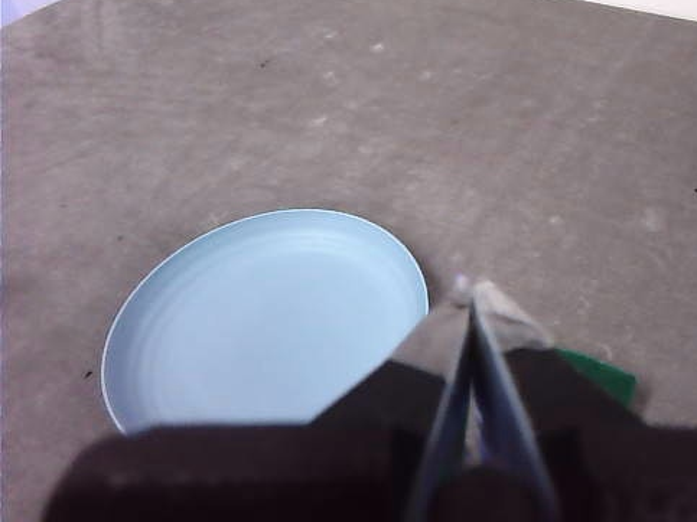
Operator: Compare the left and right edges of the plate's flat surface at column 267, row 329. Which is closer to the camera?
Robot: Right.
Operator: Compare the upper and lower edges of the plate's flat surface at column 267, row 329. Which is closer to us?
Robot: Lower.
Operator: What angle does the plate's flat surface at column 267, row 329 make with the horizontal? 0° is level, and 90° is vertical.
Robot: 2 degrees.
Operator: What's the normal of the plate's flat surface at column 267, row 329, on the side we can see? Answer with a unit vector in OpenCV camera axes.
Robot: (-0.12, -0.65, -0.75)
